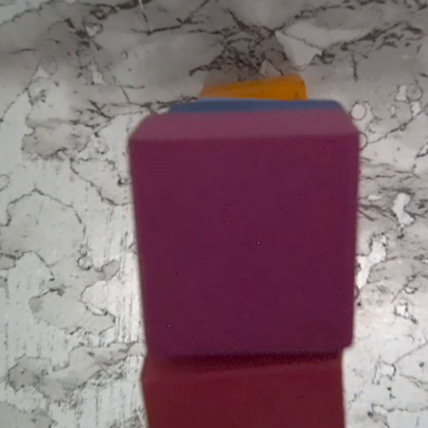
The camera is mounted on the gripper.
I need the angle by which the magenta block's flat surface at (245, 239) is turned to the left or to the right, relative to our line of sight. to the left by 1°
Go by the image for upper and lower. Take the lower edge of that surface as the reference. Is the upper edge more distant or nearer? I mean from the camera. nearer
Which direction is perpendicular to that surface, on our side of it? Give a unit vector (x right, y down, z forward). (-0.06, 0.36, -0.93)
